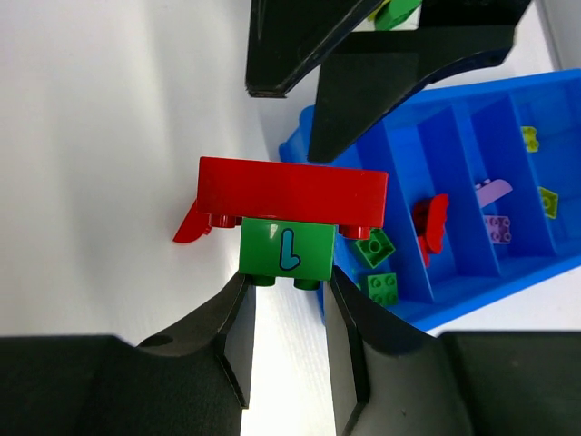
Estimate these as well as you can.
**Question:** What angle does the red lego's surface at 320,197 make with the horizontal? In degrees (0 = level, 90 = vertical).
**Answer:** 21 degrees

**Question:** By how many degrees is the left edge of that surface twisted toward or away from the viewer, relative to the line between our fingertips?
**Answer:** 2 degrees away from the viewer

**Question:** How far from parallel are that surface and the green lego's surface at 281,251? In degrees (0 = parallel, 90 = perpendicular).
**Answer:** 2 degrees

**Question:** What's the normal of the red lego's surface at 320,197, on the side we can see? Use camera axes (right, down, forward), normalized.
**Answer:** x=-0.04, y=0.03, z=-1.00

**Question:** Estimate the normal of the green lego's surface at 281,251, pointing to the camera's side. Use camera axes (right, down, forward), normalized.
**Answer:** x=-0.02, y=0.05, z=-1.00

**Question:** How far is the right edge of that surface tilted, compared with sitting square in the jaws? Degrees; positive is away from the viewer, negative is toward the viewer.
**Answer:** 0

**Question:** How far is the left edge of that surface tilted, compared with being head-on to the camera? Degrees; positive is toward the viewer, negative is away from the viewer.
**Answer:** -2

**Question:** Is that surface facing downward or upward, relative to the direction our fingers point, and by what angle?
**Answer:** 45 degrees upward

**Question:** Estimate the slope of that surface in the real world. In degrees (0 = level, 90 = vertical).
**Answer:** 21 degrees

